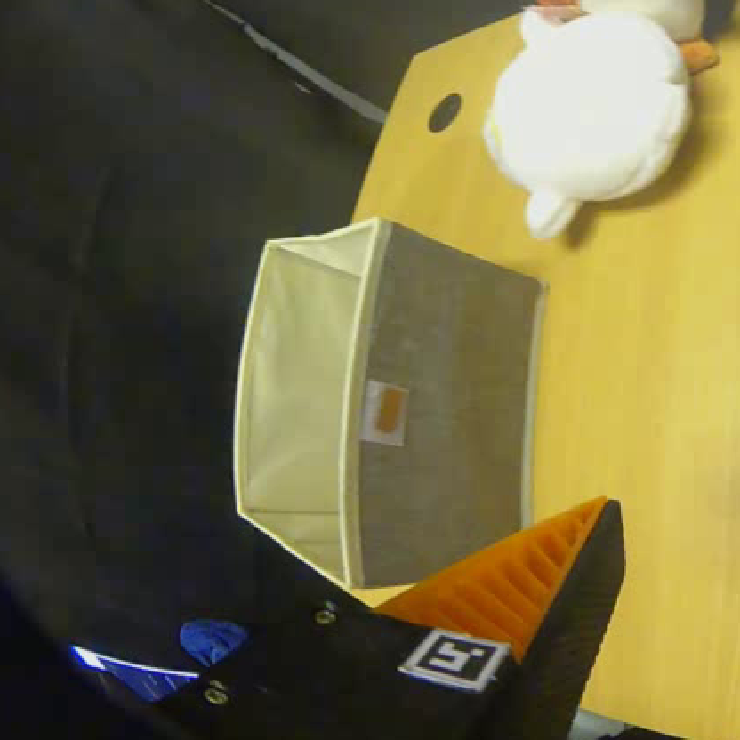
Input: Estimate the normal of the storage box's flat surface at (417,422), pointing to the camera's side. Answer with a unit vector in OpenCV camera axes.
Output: (0.59, 0.00, -0.81)
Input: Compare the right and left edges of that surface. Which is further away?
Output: Right.
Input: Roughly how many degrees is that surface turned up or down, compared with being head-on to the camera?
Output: Down by 4°.
